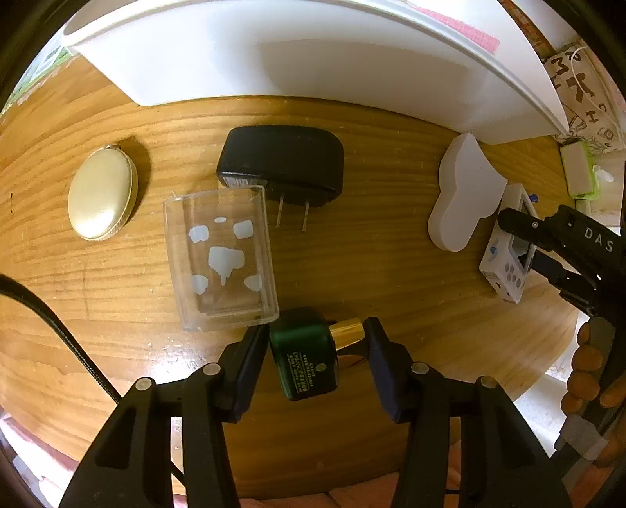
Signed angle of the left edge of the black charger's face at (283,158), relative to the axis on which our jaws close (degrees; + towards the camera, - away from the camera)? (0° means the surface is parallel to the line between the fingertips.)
5
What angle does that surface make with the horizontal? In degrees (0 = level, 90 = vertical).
6°
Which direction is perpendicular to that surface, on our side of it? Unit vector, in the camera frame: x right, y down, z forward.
x=0.10, y=0.03, z=-0.99
